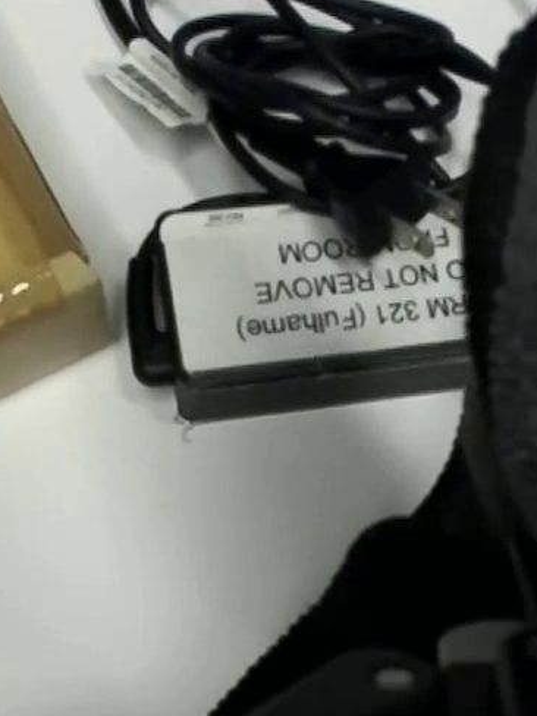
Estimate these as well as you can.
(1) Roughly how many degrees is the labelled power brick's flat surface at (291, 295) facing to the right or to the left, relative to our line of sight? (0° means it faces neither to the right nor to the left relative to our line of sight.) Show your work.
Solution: Normal (right, down, forward): x=0.09, y=-0.32, z=-0.94
Result: to the right by 7°
